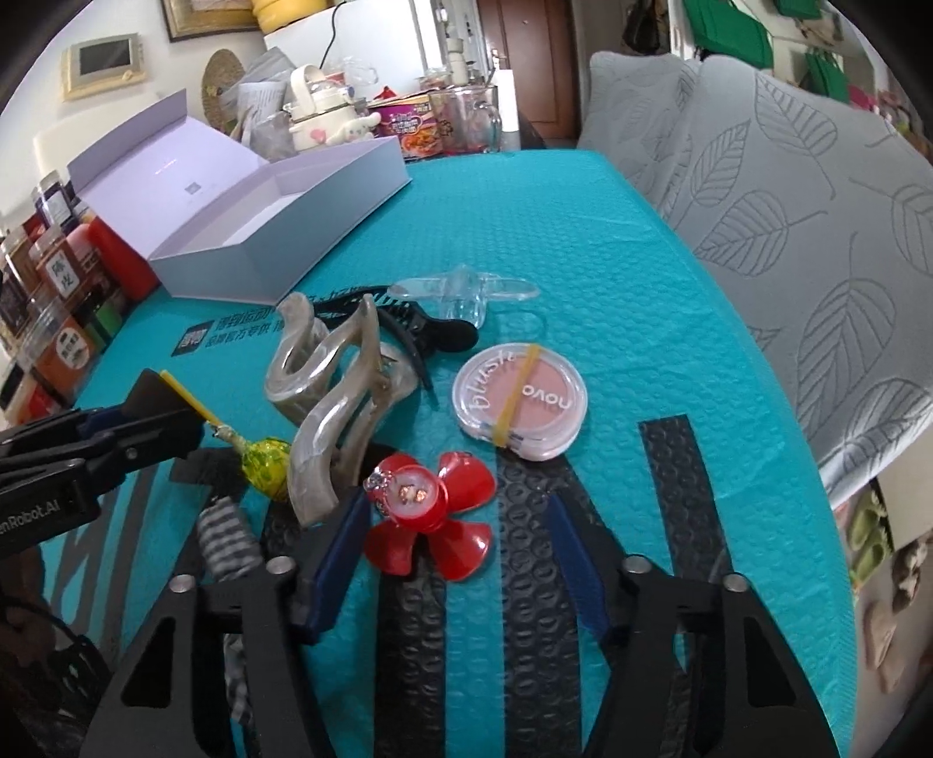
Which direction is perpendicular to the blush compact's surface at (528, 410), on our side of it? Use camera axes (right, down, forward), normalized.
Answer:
(-0.09, -0.57, -0.82)
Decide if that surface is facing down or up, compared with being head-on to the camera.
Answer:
Up
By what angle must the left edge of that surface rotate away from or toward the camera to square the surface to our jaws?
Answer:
Turn it toward the camera by 7°
